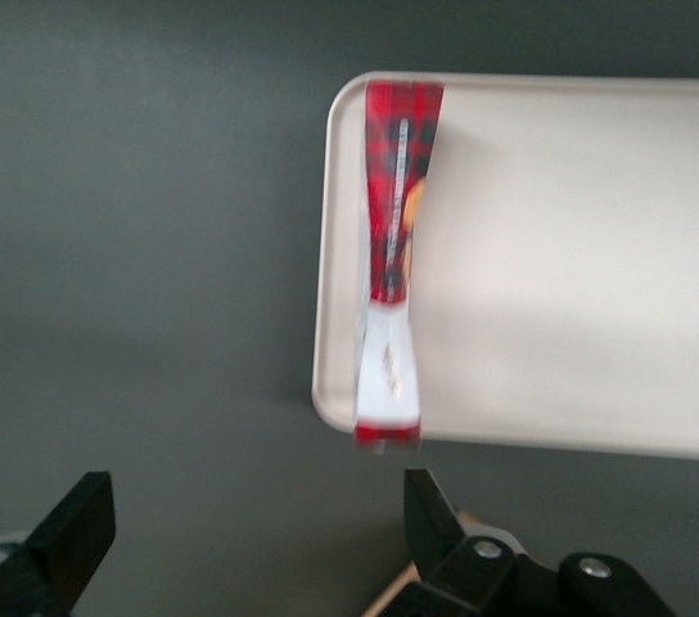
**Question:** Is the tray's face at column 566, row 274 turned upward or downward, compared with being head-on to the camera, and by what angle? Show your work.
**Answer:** Normal (right, down, forward): [0.03, 0.21, -0.98]
Result: 10 deg down

